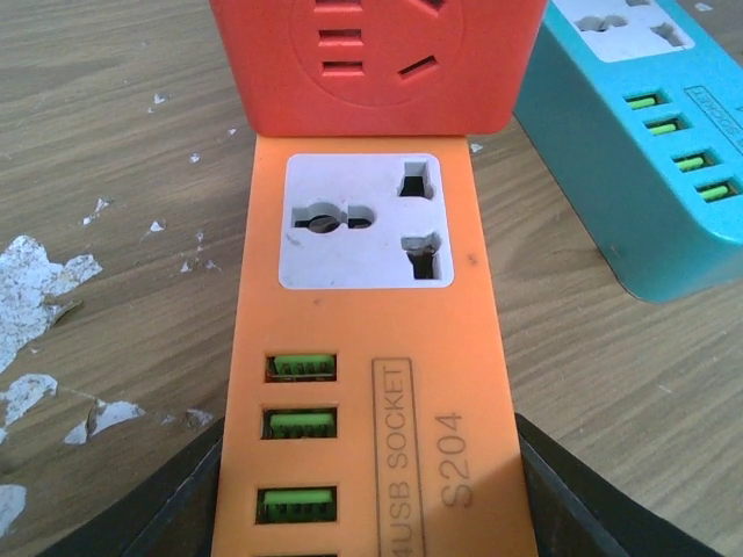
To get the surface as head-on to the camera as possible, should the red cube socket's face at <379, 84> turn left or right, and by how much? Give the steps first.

Normal (right, down, forward): [0.01, 0.84, -0.54]
Result: Turn it left by 2 degrees

